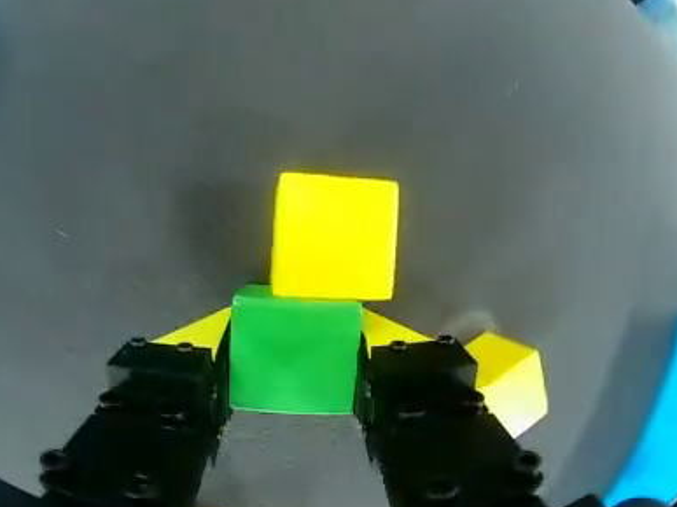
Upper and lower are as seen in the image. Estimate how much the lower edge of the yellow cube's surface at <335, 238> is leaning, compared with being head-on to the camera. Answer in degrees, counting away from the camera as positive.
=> 8
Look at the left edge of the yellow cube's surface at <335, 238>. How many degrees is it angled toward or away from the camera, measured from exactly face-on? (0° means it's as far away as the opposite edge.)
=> toward by 5°
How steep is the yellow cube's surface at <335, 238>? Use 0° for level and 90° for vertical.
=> 7°
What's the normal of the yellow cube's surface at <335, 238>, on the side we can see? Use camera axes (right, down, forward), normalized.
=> [0.10, 0.17, -0.98]
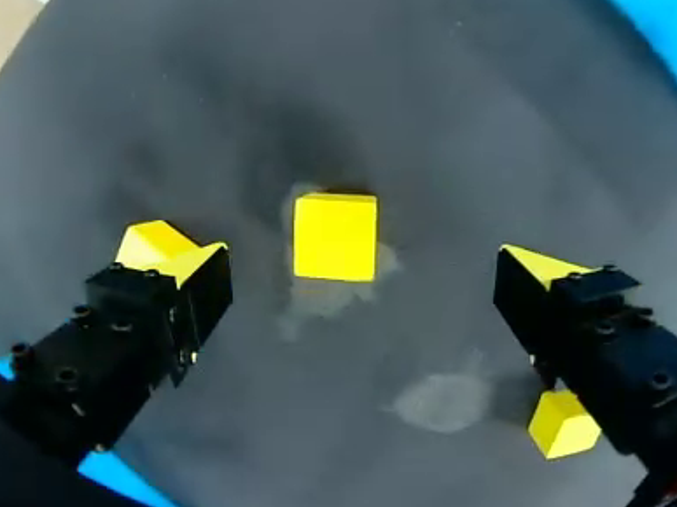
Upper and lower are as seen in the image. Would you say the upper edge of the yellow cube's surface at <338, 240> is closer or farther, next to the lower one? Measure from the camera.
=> closer
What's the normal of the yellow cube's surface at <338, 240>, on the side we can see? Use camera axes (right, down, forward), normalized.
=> [-0.07, 0.23, -0.97]
